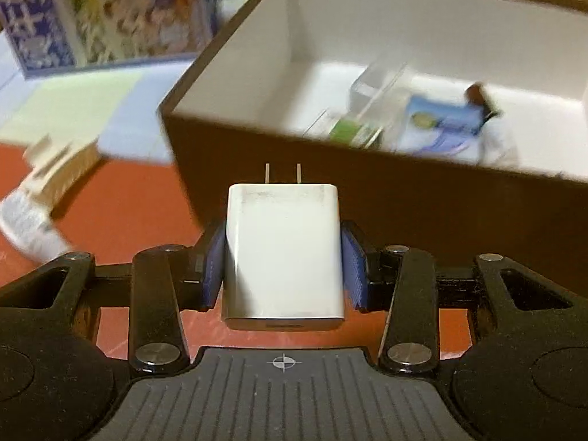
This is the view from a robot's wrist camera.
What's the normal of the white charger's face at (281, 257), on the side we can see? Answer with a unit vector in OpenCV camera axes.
(-0.02, -0.37, -0.93)
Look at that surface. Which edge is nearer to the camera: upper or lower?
lower
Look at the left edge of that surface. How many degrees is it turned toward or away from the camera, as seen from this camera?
3 degrees away
